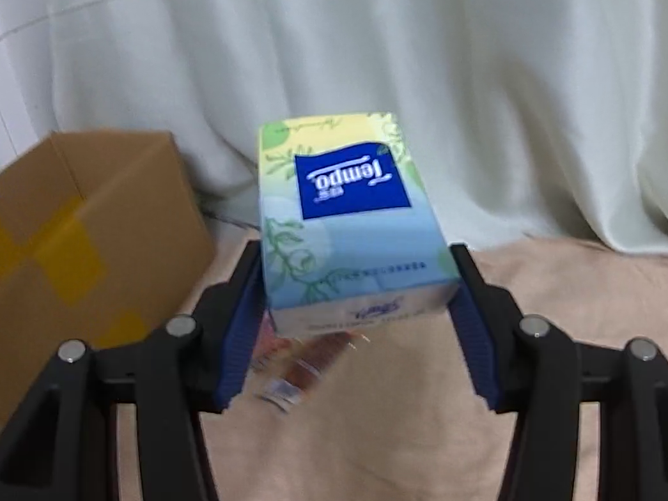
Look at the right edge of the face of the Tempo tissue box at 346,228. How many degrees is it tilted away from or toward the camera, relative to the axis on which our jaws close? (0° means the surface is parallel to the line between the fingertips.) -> toward by 2°
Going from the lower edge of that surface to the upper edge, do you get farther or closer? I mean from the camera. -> farther
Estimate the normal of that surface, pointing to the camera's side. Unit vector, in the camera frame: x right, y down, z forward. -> x=-0.07, y=-0.50, z=-0.87
